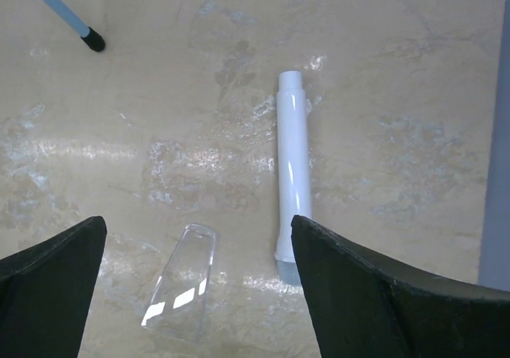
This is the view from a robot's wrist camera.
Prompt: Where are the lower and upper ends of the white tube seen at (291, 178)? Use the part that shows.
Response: (286, 284) and (296, 70)

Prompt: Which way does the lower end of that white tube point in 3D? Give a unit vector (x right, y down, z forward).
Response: (-0.05, 1.00, -0.03)

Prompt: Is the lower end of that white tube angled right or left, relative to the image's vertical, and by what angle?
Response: left by 3°

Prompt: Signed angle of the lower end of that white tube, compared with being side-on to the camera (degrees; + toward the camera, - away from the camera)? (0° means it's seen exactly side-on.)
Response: 2

